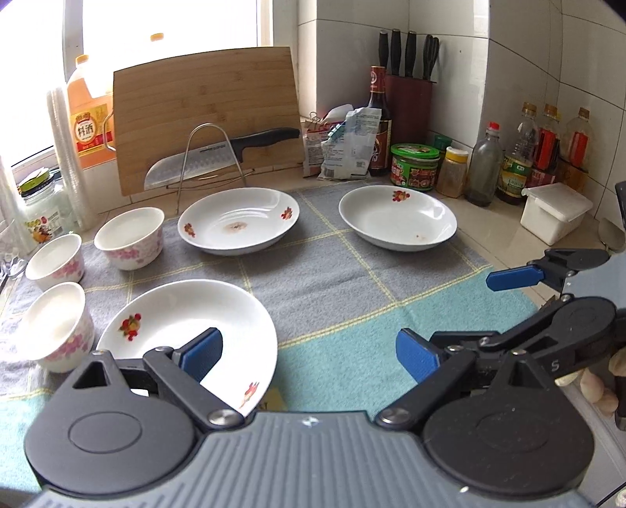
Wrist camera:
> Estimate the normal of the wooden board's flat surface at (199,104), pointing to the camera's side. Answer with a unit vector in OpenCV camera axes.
(0.37, 0.20, -0.91)
